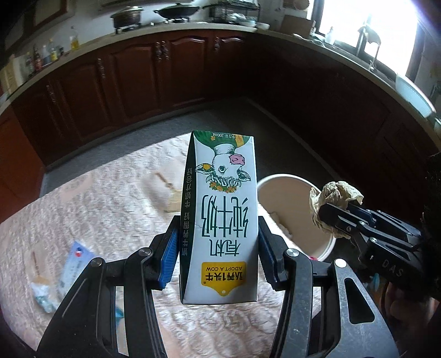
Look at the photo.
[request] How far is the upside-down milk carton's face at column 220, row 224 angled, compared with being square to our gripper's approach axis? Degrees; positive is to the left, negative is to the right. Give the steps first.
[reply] Normal (right, down, forward): [0.09, -0.34, -0.94]
Fingers: [-0.02, -0.26, 0.97]
Result: -5
